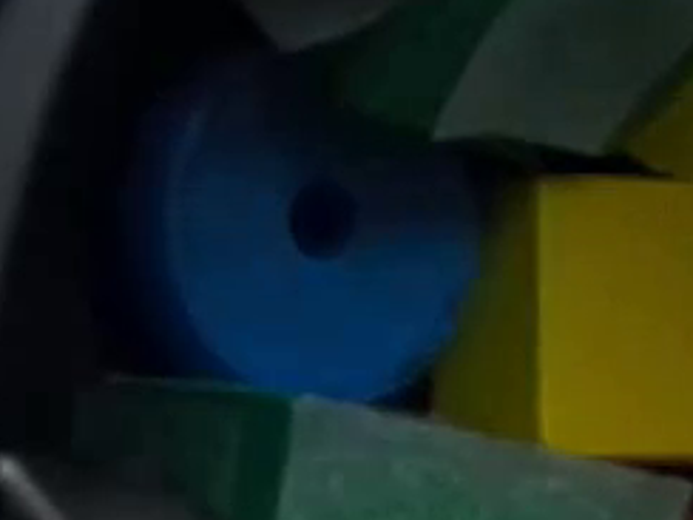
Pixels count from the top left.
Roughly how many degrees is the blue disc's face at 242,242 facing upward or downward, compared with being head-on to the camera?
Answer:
1 degree up
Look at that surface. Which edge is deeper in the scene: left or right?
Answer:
right
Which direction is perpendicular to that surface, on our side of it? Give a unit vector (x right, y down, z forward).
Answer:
x=0.50, y=-0.01, z=-0.87
